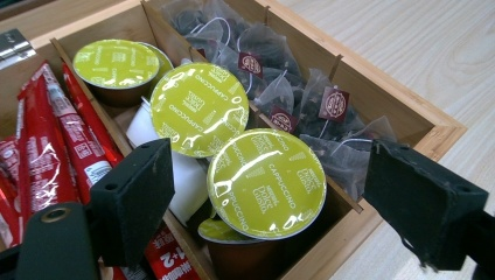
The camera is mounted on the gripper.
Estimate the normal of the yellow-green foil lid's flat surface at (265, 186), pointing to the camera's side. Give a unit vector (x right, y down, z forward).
x=0.01, y=-0.49, z=-0.87
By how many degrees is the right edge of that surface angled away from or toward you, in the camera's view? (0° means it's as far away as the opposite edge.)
4 degrees away.
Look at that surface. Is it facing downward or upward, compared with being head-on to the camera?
Up.
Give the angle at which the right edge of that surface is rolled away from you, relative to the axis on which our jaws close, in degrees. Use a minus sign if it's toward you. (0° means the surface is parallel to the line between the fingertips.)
1
